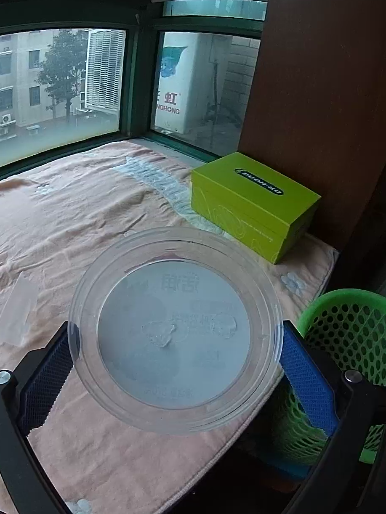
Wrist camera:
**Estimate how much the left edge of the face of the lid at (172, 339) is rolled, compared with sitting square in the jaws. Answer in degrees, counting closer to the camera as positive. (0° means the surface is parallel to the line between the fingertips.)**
0

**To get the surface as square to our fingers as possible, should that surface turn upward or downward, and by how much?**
Turn it down by 34 deg.

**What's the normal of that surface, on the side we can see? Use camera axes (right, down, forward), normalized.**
[0.09, -0.30, -0.95]

